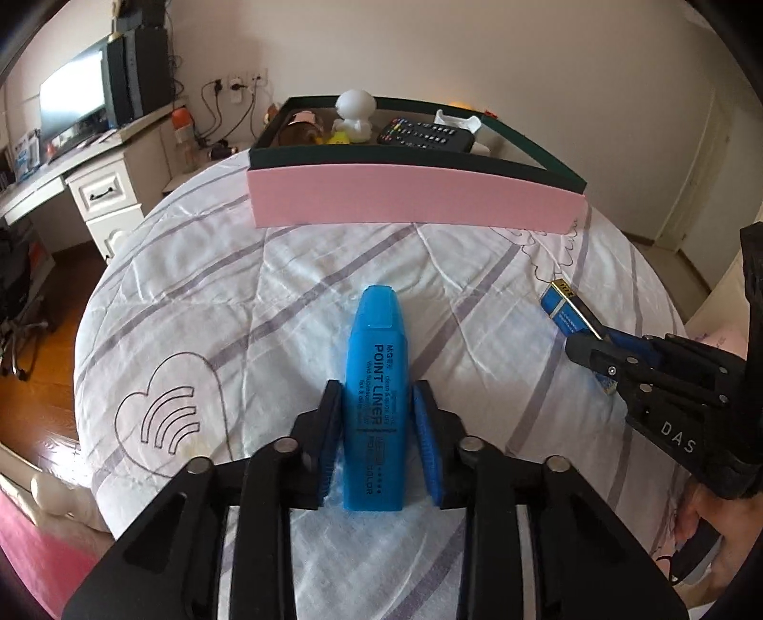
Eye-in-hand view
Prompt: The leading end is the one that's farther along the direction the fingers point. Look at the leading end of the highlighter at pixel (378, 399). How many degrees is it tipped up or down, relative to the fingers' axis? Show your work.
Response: Ends: upper (381, 285); lower (374, 511)
Axis, lower to upper (right, down, forward): (0.02, -0.79, 0.61)
Fingers: (-0.03, -0.25, 0.97)
Result: up by 38 degrees

